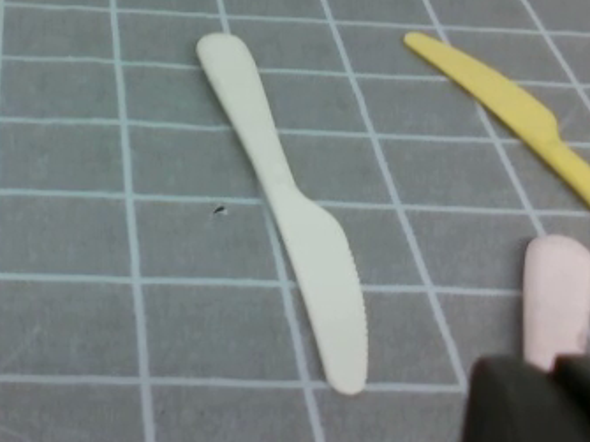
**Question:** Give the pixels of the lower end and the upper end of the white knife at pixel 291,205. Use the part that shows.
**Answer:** 372,386 and 214,32

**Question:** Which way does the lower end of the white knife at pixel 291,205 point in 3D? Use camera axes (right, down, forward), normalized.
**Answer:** [0.31, 0.73, -0.61]

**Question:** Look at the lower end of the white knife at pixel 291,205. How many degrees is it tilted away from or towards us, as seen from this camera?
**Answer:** 40° towards

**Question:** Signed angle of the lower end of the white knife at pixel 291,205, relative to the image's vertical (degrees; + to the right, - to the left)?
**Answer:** 24

